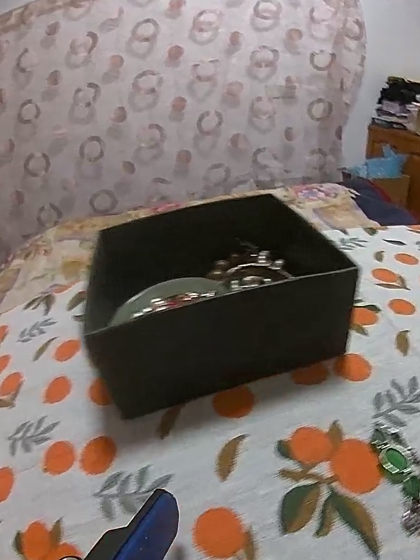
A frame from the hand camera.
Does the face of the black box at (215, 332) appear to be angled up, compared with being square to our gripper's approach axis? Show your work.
Normal (right, down, forward): x=0.21, y=0.48, z=-0.85
Fingers: x=0.29, y=0.04, z=0.96
Result: no
